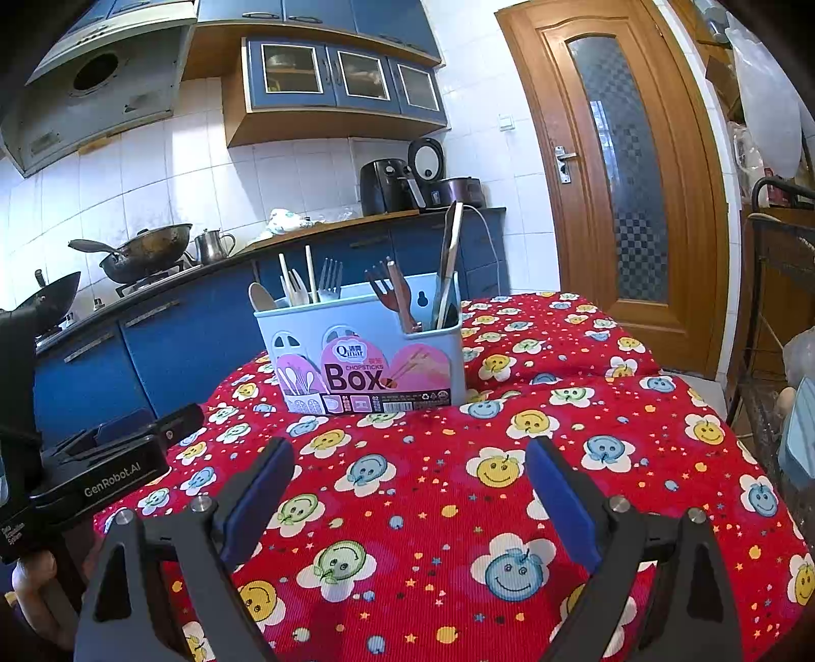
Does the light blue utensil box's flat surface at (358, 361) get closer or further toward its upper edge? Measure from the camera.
closer
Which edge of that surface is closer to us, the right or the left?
right
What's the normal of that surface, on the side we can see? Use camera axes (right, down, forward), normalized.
x=-0.15, y=0.34, z=-0.93
